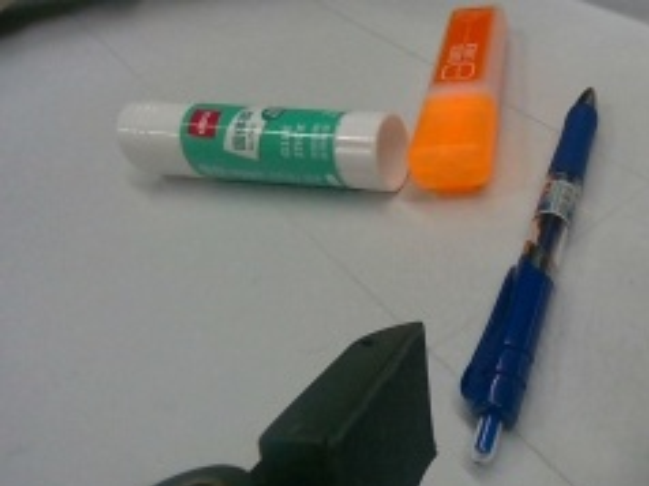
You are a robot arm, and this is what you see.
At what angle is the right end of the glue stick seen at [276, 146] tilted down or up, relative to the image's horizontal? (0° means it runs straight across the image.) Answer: 4 deg down.
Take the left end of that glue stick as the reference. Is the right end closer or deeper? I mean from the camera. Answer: Closer.
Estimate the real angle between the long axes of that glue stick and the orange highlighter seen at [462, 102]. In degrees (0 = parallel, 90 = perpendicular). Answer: 81 deg.
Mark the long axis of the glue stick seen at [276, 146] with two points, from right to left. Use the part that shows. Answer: [407, 154] and [118, 136]
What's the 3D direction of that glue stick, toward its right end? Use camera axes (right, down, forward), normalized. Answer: x=0.85, y=0.06, z=-0.52
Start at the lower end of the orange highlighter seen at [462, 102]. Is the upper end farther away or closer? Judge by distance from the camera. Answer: Farther away.
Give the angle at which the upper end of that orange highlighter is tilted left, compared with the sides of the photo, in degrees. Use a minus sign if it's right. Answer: -13
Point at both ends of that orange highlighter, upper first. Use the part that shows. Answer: [485, 2] and [442, 194]
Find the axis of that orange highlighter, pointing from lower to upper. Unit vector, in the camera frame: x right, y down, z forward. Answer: x=0.26, y=-0.71, z=0.65
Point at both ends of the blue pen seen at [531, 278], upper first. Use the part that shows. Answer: [592, 89] and [472, 460]
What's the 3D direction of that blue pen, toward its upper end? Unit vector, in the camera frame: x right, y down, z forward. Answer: x=0.43, y=-0.72, z=0.54
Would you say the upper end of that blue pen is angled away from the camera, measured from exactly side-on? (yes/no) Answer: Yes.
